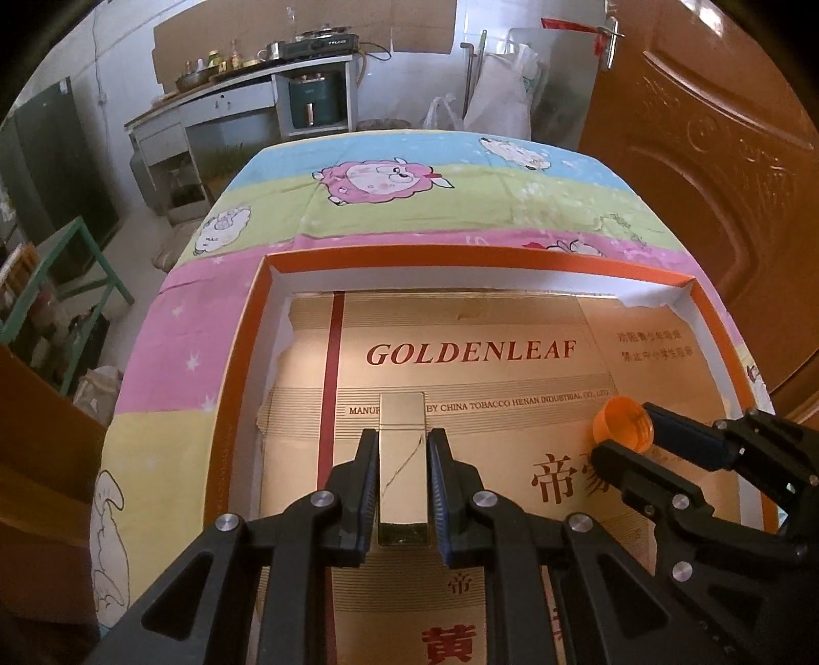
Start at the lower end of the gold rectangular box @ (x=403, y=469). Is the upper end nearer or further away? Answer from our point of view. further away
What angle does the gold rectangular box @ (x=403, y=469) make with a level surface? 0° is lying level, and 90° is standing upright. 2 deg
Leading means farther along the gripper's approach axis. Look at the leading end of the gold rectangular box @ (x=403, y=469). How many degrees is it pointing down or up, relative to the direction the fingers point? up by 39 deg
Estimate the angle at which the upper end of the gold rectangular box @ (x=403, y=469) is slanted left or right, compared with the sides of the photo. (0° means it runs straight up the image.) right by 1 deg
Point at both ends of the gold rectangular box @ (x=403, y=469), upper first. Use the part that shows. (x=404, y=392) and (x=402, y=544)
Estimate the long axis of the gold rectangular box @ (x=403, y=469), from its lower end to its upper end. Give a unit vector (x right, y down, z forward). x=0.00, y=-0.77, z=0.64
